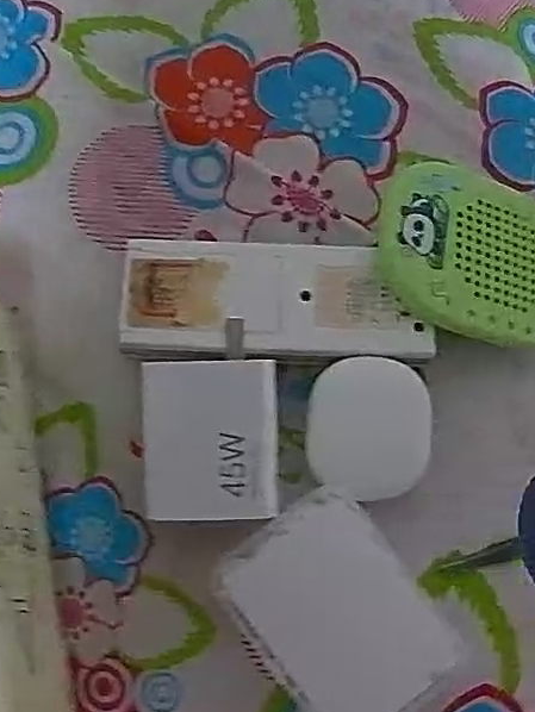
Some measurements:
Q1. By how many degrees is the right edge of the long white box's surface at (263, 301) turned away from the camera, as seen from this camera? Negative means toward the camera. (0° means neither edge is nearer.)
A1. 4

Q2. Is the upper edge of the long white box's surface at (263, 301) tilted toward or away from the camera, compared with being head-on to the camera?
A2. Away.

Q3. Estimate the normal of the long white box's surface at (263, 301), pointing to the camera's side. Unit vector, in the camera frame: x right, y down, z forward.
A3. [0.06, -0.28, -0.96]

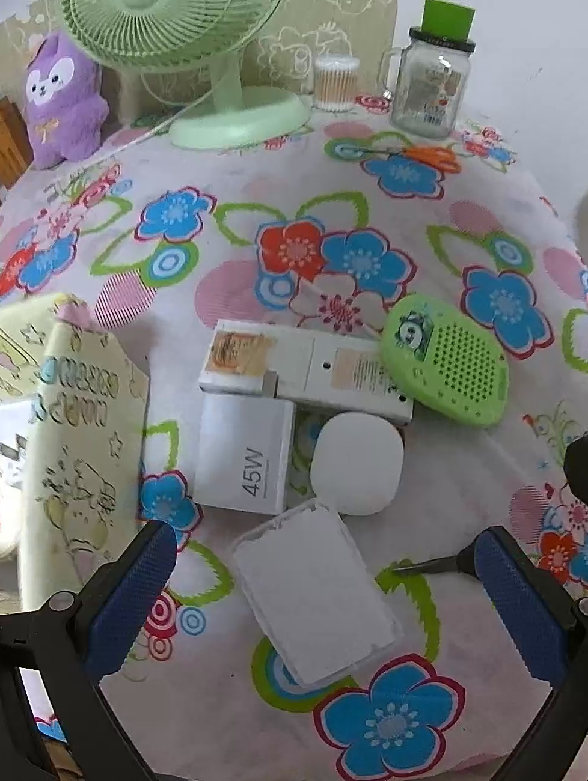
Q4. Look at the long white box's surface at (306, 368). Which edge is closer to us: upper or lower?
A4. Lower.

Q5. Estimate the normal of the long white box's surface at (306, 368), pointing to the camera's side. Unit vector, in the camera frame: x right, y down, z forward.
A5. [-0.02, -0.39, -0.92]

